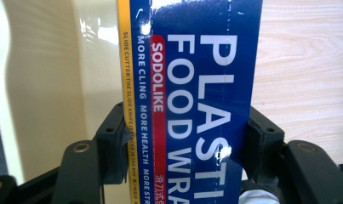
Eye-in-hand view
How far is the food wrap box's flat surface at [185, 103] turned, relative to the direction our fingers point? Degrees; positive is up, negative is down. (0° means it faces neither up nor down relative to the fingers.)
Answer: 5
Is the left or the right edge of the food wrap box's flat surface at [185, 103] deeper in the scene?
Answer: right
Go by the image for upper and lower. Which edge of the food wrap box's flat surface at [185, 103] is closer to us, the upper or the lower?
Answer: upper
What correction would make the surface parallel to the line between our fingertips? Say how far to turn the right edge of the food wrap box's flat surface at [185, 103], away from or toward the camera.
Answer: turn it 3 degrees toward the camera
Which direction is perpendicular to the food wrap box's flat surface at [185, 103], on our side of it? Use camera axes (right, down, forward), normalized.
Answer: [0.10, 0.22, -0.97]
